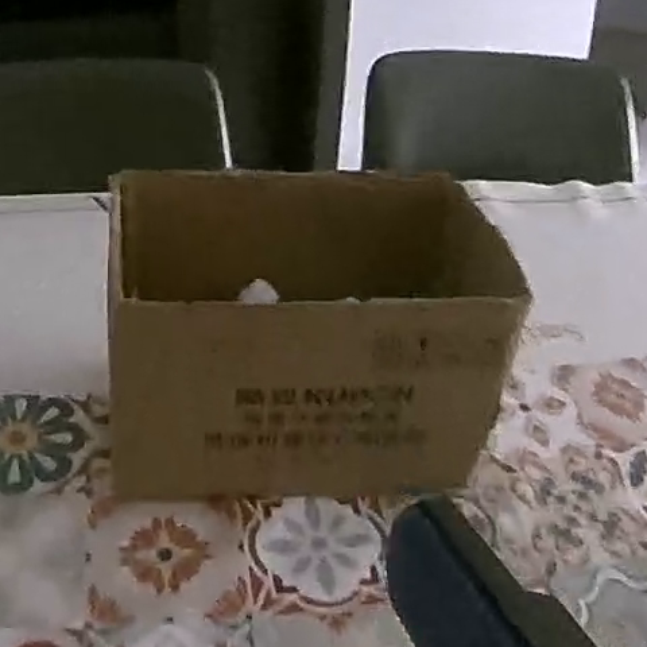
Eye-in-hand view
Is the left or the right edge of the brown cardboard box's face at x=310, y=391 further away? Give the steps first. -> Normal (right, down, forward): (0.17, 0.60, -0.78)
Result: Right
